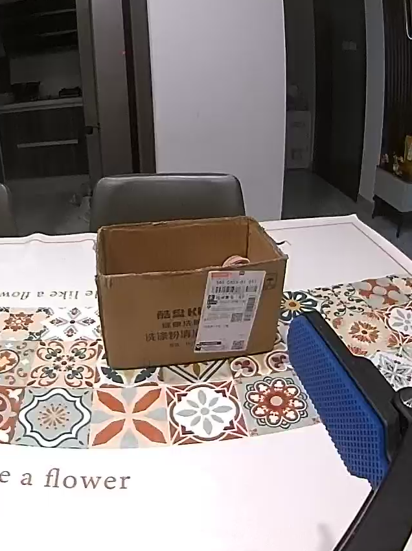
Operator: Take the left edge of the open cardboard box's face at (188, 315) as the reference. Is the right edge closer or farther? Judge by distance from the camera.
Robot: Farther.
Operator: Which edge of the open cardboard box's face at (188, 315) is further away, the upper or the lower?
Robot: Lower.
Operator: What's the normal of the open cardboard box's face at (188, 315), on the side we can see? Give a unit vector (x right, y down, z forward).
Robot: [0.22, 0.51, -0.83]
